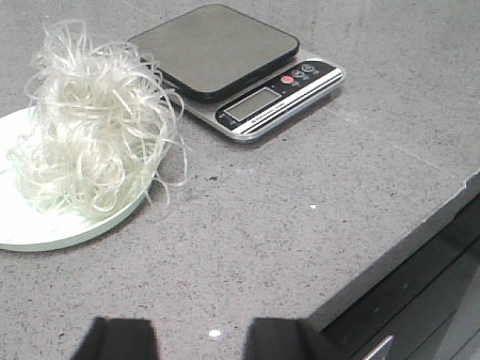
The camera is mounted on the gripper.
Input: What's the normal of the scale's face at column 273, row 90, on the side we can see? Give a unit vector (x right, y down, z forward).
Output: [0.06, -0.69, -0.72]
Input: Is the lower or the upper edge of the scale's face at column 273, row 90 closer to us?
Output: lower
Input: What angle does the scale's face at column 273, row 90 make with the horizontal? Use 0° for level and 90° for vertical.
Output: 7 degrees
